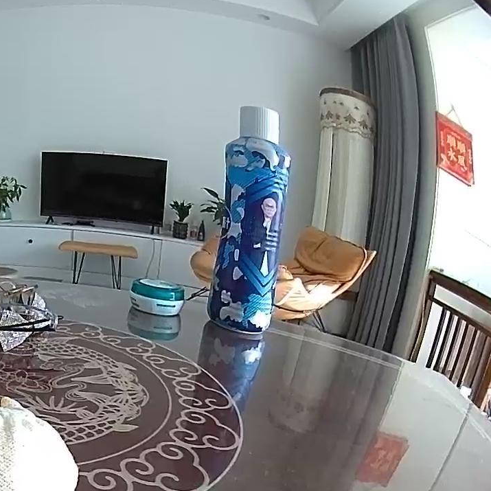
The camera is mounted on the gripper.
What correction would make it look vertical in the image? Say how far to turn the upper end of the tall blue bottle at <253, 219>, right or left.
Turn it left by 7 degrees
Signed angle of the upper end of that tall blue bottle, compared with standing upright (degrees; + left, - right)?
0
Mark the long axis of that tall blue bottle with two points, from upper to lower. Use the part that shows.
<261, 107> and <235, 331>
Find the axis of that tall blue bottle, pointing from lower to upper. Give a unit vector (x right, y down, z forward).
[0.19, -0.98, -0.05]
